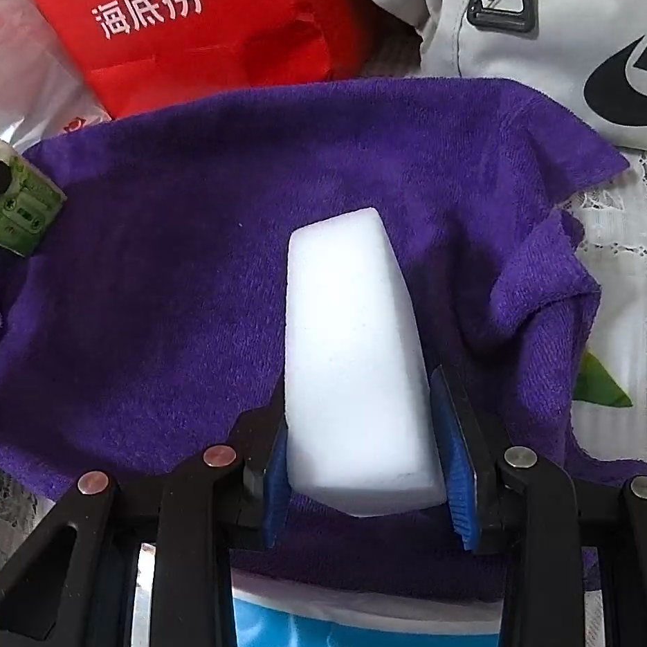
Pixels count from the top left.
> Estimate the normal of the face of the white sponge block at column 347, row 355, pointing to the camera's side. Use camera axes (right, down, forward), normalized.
[-0.43, -0.50, -0.75]
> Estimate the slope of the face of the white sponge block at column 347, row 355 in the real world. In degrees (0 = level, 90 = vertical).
15 degrees.
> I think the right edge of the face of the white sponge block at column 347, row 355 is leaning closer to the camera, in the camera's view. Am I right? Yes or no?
Yes.
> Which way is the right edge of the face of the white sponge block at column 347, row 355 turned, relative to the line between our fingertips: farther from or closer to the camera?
Closer to the camera.
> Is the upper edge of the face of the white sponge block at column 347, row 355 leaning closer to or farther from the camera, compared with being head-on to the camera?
Farther from the camera.
